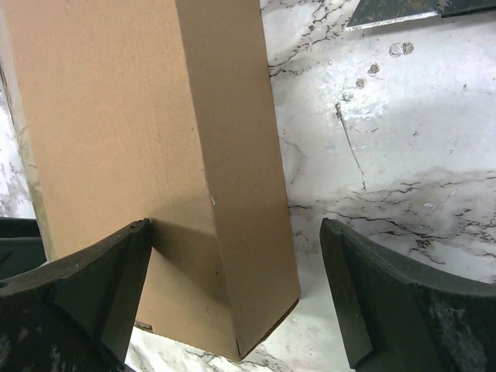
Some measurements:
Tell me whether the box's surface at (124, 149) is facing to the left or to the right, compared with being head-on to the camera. To the left
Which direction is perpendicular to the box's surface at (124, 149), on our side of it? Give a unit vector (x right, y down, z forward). [-0.57, 0.15, -0.81]
